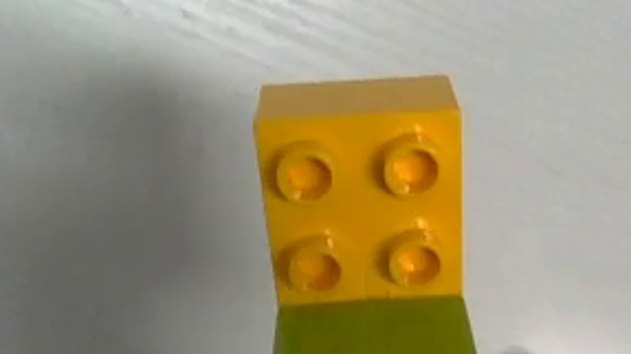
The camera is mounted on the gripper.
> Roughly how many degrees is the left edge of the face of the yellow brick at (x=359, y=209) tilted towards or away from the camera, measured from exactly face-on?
0°
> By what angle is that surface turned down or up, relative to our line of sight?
21° down
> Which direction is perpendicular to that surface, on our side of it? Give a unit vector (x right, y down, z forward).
(-0.04, 0.33, -0.94)
